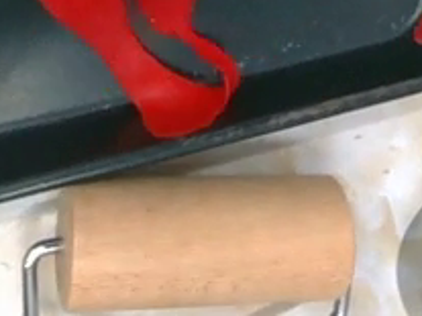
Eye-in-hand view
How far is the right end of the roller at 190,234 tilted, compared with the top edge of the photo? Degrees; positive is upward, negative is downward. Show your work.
Ends: right 354,225; left 26,241
Result: 3
